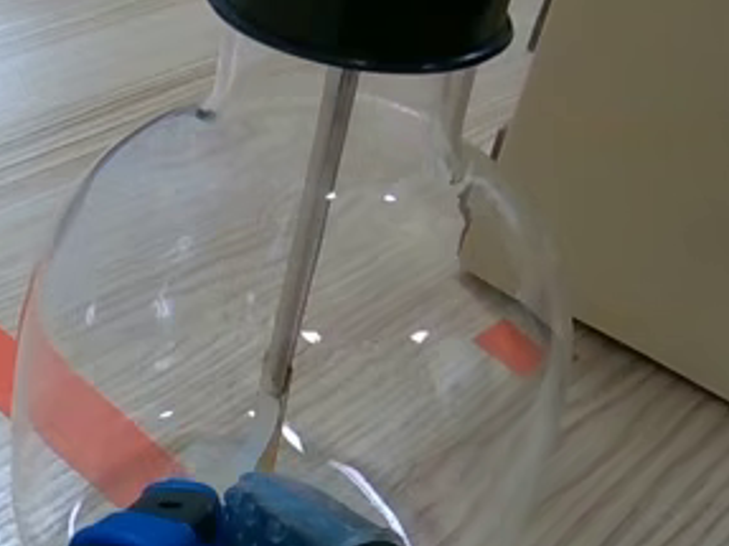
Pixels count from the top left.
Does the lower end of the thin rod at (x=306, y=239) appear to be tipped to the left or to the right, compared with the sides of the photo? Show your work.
Ends: lower (x=270, y=398); upper (x=344, y=68)
Result: Left.

